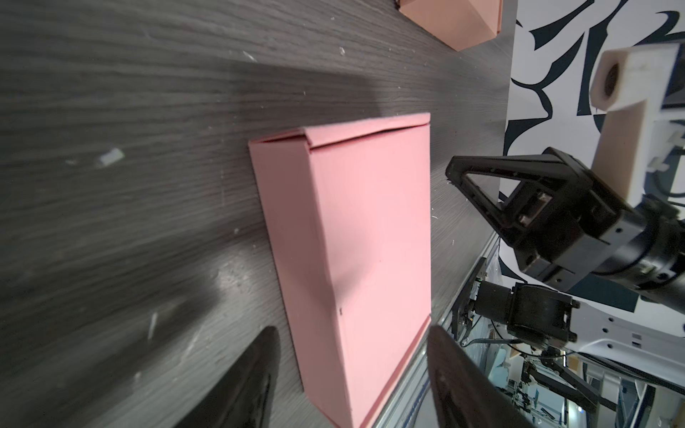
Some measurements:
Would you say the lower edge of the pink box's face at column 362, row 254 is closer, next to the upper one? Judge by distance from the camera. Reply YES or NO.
NO
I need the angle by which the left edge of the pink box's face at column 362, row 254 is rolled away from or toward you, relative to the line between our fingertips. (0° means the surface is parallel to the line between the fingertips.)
Toward by 48 degrees
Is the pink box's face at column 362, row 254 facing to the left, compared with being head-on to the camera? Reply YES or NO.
NO
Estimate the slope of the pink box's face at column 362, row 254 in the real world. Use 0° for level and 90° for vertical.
2 degrees
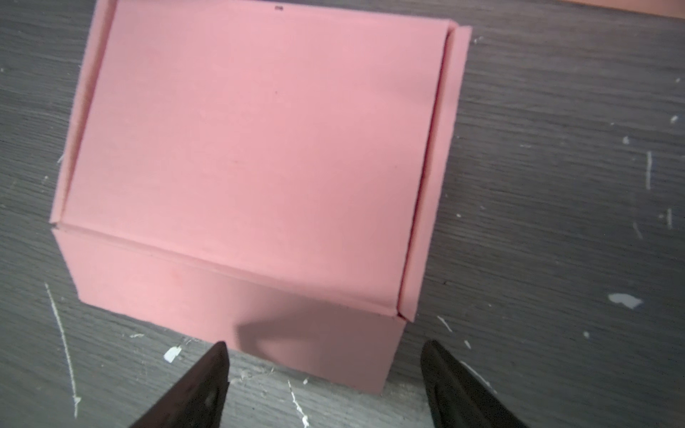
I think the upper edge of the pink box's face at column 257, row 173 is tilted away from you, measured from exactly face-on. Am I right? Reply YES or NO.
YES
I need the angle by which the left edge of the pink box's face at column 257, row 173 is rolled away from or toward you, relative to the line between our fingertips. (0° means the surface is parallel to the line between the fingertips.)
Away by 7 degrees
